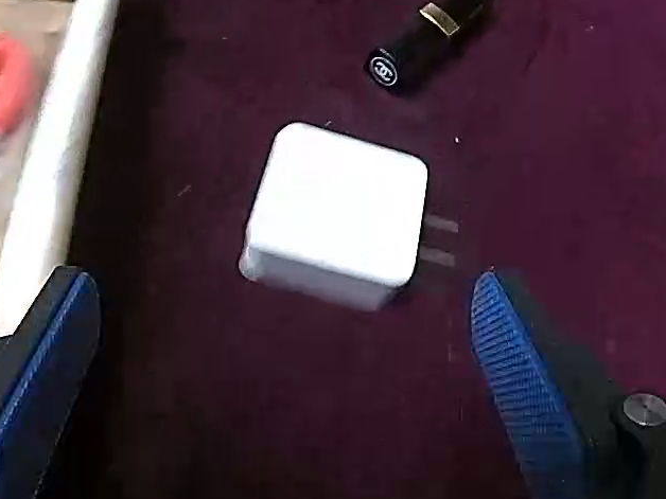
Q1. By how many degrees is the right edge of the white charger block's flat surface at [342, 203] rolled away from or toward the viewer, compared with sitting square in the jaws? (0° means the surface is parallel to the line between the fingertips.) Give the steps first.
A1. Normal (right, down, forward): [0.22, -0.41, -0.88]
Line between the fingertips: [1.00, -0.01, 0.10]
Result: Away by 8 degrees

